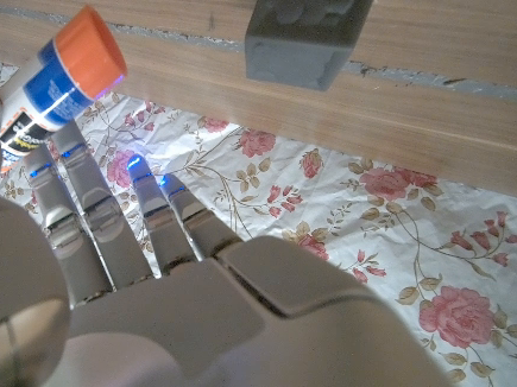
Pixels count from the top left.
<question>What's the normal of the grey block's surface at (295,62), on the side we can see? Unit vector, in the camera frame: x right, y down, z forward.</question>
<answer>[-0.30, 0.95, -0.09]</answer>
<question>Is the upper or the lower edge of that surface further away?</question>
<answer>The lower edge.</answer>
